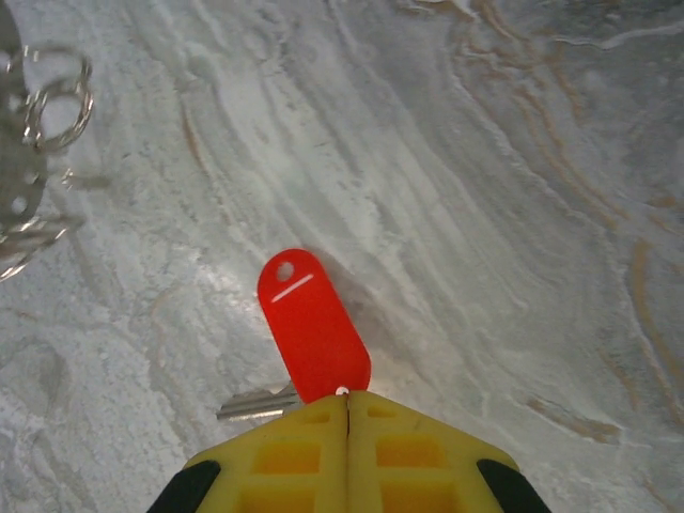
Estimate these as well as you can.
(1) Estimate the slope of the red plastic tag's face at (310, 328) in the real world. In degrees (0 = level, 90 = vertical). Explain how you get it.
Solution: Normal (right, down, forward): [-0.34, -0.30, -0.89]
Up: [-0.24, 0.08, -0.97]
Result: 24 degrees.
